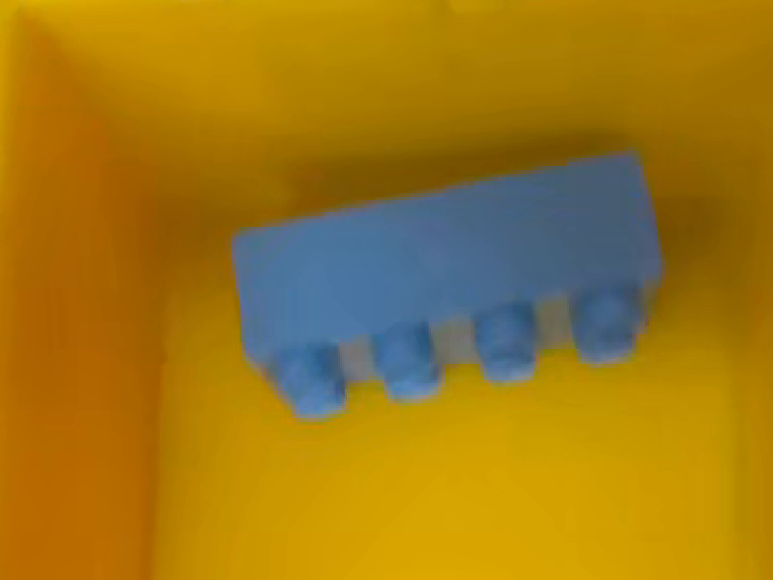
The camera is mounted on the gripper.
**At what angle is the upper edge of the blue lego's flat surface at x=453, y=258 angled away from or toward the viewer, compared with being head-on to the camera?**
Away by 15 deg

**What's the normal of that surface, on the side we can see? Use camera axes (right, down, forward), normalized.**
x=-0.06, y=-0.24, z=-0.97

